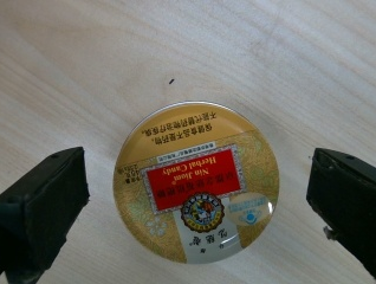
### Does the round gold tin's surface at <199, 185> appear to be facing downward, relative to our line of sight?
Yes.

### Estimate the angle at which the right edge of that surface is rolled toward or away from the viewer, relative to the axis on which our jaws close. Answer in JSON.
{"direction": "toward", "degrees": 1}

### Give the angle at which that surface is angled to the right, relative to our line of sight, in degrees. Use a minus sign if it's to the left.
5

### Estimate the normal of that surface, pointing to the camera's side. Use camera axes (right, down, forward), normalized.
[0.05, 0.15, -0.99]

